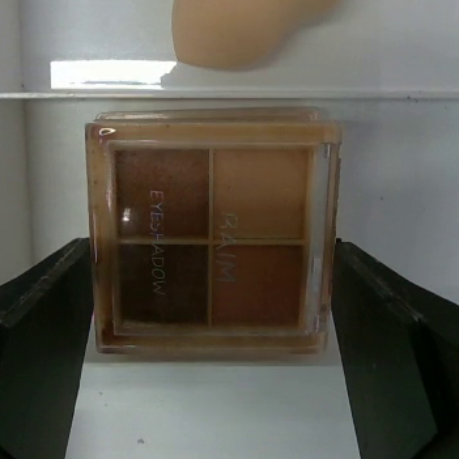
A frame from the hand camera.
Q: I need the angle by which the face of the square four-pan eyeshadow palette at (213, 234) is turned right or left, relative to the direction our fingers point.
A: 1° right
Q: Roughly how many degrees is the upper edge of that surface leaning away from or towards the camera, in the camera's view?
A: 16° towards
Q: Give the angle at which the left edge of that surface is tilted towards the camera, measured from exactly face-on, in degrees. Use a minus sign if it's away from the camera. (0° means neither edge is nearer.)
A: 0
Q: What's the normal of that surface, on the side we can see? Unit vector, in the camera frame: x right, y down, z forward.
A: x=0.03, y=0.27, z=-0.96
